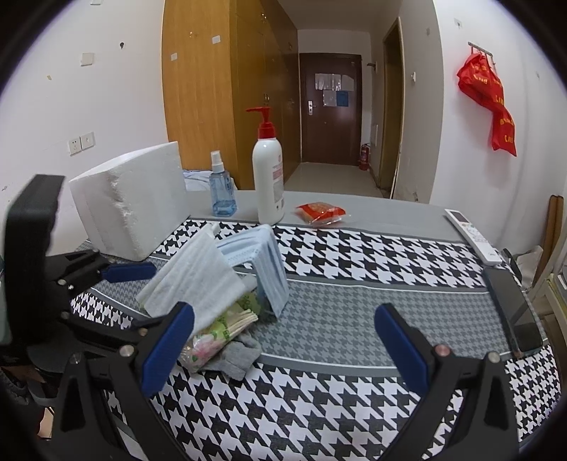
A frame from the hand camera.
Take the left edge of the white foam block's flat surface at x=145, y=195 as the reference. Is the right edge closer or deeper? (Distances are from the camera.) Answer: Deeper
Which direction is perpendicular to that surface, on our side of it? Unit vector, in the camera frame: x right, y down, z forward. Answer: (0.98, 0.08, -0.19)
